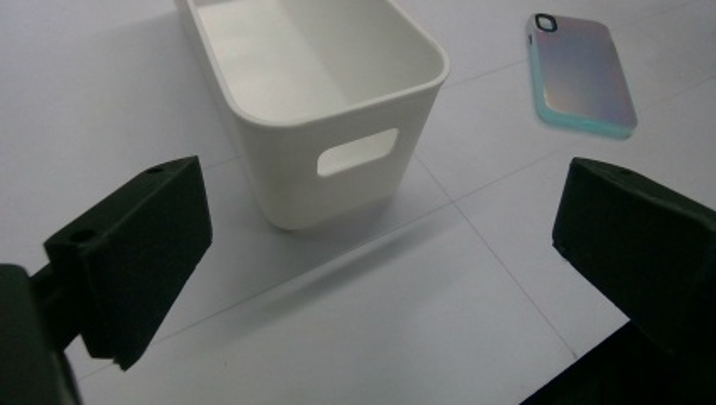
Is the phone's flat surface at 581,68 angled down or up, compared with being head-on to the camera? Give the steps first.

Normal (right, down, forward): x=0.09, y=-0.51, z=-0.86
Result: up

